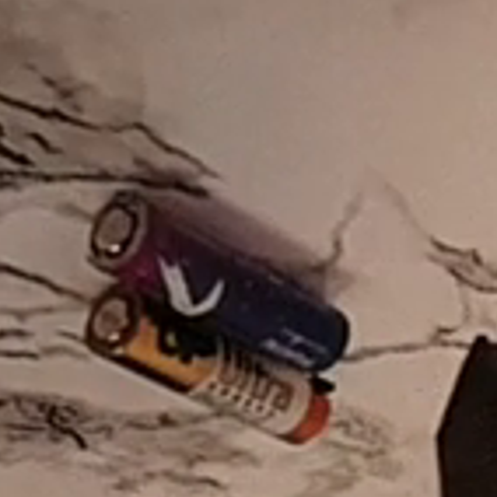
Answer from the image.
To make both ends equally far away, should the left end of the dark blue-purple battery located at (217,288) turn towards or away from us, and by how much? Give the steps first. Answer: Ends: left (93,220); right (343,353)
Axis, right to left (right, down, forward): x=-0.65, y=-0.38, z=-0.66
Result: turn it away from us by 42°
